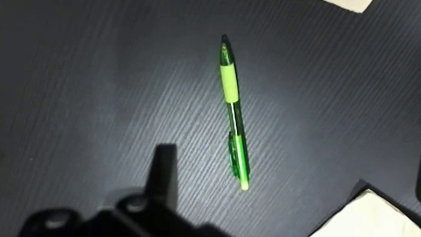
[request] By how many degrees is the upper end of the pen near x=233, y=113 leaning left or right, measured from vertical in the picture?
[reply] 7° left
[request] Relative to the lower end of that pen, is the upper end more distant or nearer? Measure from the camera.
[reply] nearer
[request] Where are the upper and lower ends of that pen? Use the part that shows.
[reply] x=223, y=35 and x=244, y=191
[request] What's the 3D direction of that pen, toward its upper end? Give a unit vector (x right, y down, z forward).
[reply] [-0.14, -0.86, -0.49]
